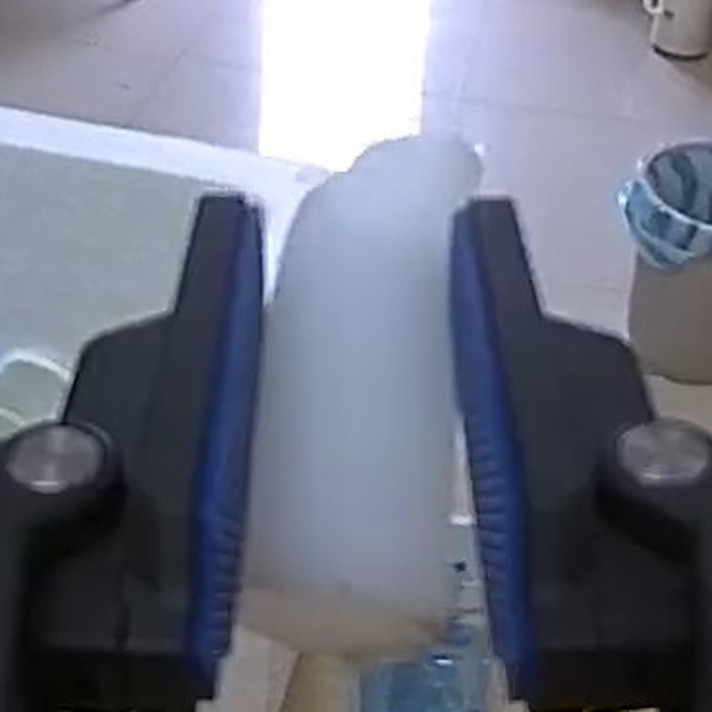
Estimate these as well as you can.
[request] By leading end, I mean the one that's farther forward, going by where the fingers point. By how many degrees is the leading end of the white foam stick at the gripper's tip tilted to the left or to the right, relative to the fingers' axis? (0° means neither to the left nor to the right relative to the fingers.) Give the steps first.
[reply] Ends: upper [376, 132]; lower [341, 655]
Axis, lower to upper (right, down, forward): (0.06, -0.85, 0.53)
Fingers: (-0.01, -0.58, 0.81)
Result: right by 4 degrees
